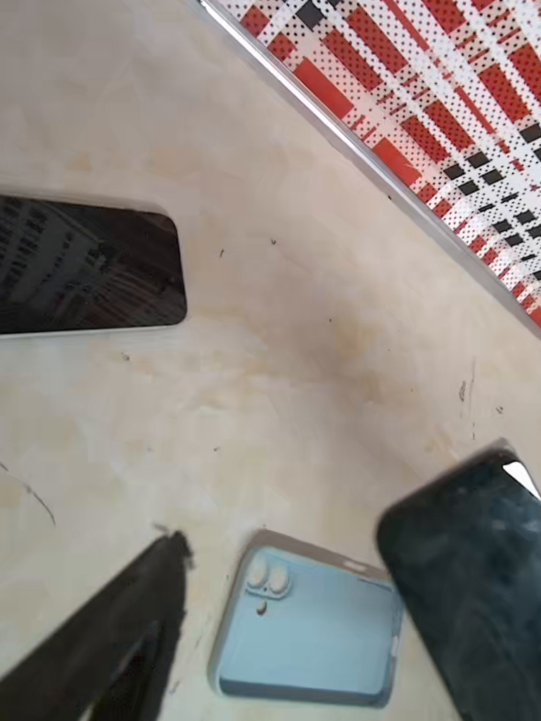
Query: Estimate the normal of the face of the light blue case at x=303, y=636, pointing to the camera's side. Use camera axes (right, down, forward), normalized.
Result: x=0.55, y=-0.17, z=-0.81
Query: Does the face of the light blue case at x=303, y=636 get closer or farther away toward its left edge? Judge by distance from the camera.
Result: closer
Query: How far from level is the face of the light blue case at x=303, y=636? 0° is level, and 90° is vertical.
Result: 0°
